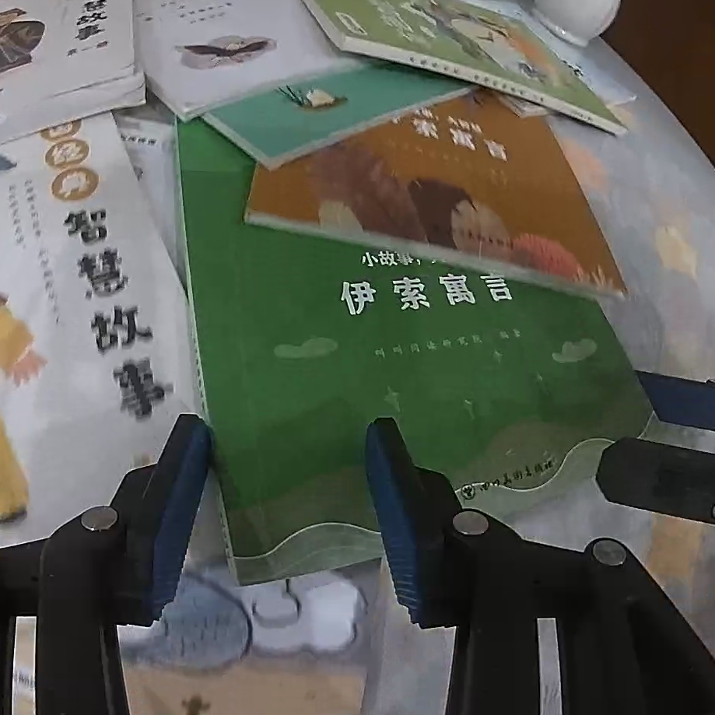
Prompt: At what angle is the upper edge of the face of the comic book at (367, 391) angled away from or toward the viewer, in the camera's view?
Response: 21° away.

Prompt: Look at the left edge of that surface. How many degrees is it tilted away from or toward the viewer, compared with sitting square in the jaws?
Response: 8° toward.

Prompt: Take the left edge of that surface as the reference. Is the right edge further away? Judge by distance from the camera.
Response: Yes.

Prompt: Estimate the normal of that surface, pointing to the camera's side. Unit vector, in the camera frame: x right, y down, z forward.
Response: [0.28, -0.40, -0.87]

